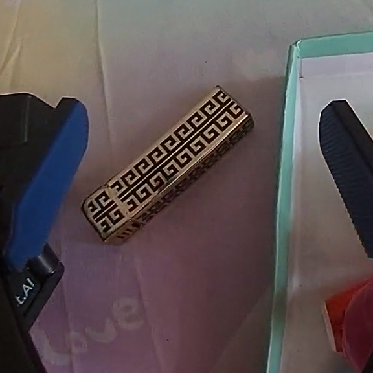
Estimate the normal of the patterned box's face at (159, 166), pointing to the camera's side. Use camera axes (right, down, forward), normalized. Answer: x=-0.27, y=-0.19, z=-0.94
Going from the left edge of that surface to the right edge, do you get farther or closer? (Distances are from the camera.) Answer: closer
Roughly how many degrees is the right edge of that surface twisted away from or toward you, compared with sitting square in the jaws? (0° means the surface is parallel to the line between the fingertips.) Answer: toward by 14 deg
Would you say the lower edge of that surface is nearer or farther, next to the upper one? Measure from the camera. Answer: nearer
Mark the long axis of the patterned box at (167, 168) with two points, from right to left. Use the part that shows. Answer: (238, 103) and (93, 230)
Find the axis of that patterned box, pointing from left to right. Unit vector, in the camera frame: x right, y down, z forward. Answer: x=0.73, y=-0.68, z=-0.07
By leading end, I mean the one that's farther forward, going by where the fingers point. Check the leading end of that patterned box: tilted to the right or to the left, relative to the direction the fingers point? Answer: right
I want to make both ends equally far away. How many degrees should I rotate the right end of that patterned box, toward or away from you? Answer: turn it away from me by 4 deg
